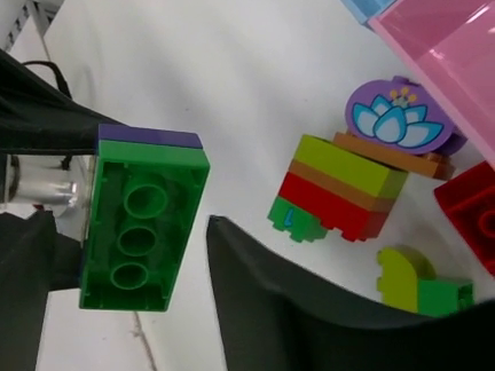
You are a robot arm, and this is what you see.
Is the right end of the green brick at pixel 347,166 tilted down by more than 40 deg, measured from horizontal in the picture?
No.

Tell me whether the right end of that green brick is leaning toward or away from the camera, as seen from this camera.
Toward.

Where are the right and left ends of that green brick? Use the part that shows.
400,190 and 298,144

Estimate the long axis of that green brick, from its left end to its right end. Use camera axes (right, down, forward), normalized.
[0.72, 0.43, -0.55]

